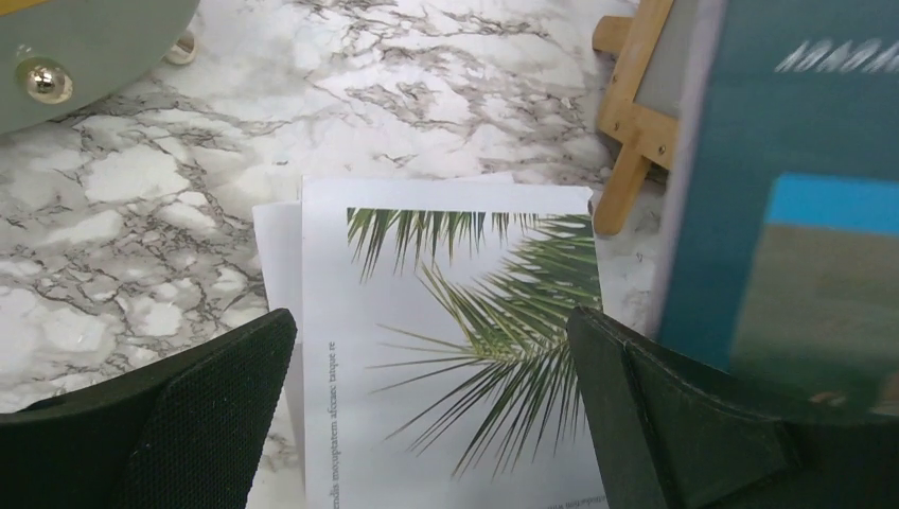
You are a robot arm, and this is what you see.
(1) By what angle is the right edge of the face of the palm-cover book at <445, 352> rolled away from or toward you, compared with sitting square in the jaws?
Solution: 17° away
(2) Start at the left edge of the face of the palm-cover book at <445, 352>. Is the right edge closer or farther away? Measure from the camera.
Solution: Farther away
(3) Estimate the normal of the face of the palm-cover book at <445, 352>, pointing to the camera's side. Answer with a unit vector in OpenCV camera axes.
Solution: [0.30, -0.24, -0.92]
